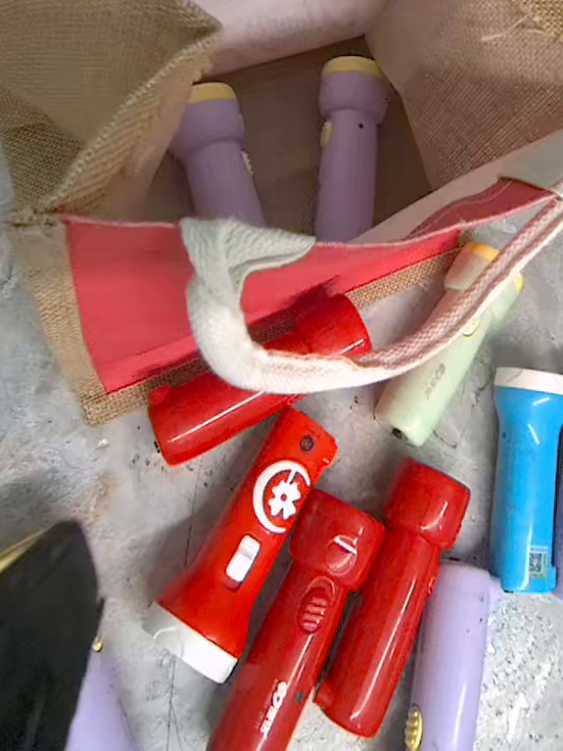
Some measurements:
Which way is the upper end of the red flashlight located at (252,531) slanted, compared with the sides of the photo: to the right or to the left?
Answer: right
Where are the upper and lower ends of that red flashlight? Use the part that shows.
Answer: (312,420) and (182,660)
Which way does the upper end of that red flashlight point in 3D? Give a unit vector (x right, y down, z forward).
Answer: [0.51, -0.81, 0.28]
